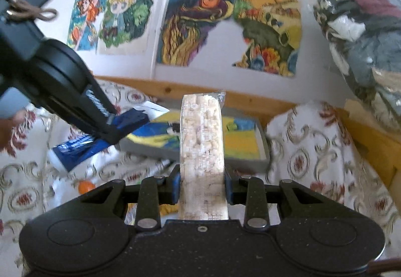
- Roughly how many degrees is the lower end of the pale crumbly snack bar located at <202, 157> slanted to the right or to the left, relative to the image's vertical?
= 0°.
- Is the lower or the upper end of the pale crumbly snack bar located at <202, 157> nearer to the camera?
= The lower end.
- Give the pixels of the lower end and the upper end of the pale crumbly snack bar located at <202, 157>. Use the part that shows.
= <201, 219> and <202, 94>
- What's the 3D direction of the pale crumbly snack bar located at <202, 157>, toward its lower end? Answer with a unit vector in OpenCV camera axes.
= (-0.01, 0.88, -0.47)
